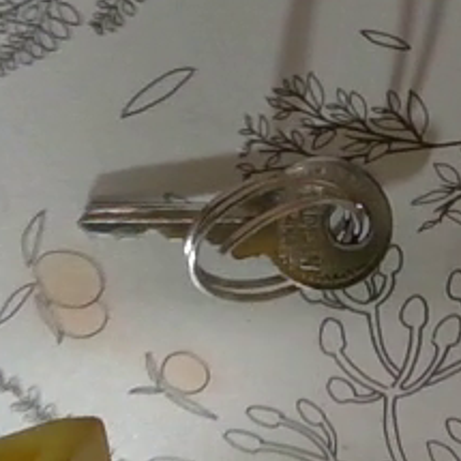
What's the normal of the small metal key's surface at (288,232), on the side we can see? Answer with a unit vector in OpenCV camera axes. [-0.29, 0.21, -0.93]
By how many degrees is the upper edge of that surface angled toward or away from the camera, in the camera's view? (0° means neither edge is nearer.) 13° toward.
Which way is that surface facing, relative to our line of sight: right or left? Left.
